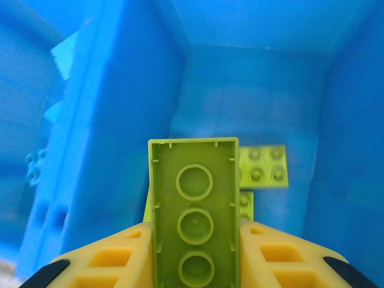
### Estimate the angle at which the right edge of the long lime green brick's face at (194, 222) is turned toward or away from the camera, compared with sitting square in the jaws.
2 degrees toward

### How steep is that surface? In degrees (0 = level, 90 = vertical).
12 degrees

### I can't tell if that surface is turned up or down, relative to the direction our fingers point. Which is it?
up

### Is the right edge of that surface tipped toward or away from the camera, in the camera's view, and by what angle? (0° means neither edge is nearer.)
2 degrees toward

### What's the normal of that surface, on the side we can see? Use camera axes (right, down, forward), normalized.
(-0.05, -0.02, -1.00)

